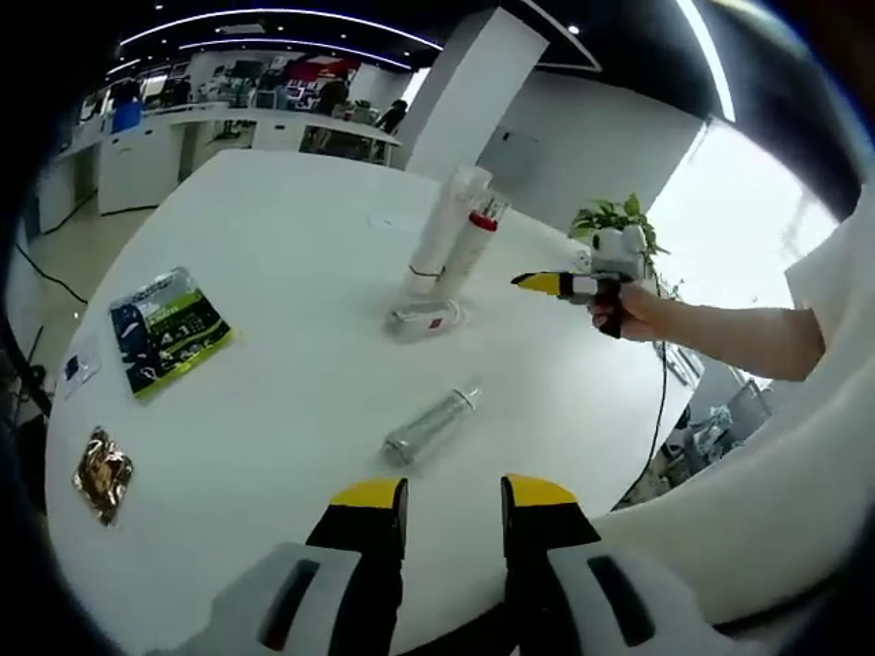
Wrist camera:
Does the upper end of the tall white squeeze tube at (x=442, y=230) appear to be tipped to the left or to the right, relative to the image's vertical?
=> To the right
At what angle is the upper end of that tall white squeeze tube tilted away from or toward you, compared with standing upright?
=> Away from me by 1 deg
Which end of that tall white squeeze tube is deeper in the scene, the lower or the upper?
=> The lower end
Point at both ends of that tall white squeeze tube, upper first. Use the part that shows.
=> (x=473, y=165) and (x=412, y=296)
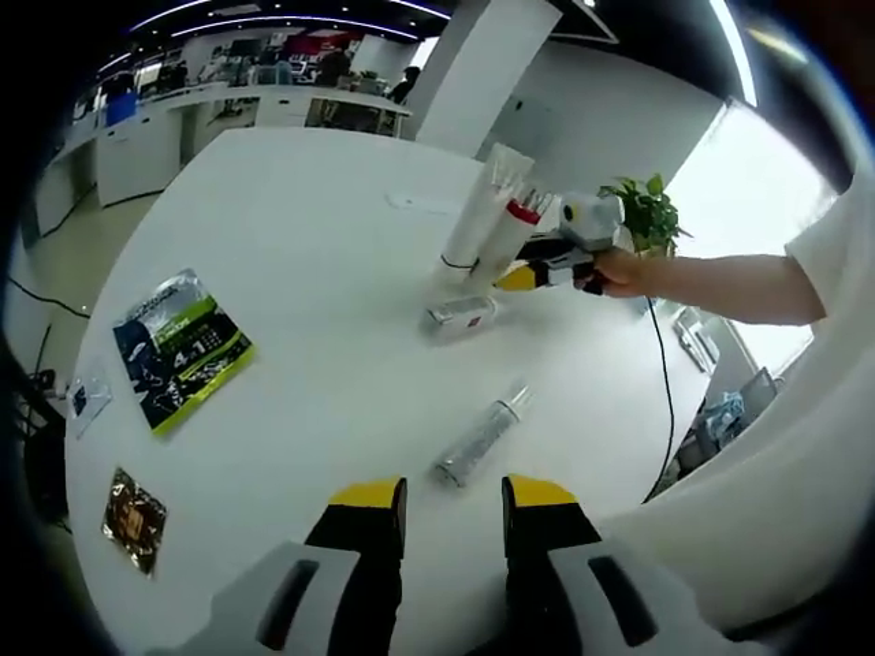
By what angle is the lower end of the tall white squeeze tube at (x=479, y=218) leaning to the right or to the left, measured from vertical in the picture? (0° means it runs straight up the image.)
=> To the left by 28 deg
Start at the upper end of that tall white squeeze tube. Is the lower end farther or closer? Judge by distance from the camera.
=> Farther
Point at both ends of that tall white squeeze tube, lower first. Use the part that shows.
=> (x=444, y=287) and (x=516, y=151)
